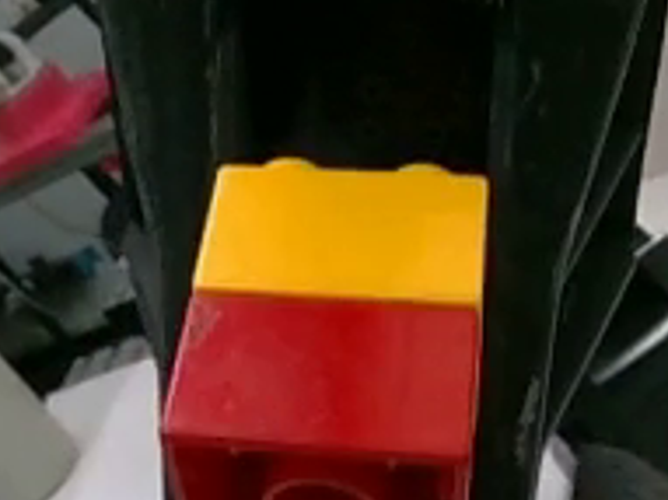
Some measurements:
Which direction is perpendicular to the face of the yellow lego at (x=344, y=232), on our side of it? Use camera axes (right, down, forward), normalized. x=-0.02, y=-0.63, z=-0.77
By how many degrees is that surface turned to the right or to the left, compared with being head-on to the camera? 1° to the left
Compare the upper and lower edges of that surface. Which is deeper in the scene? the upper edge
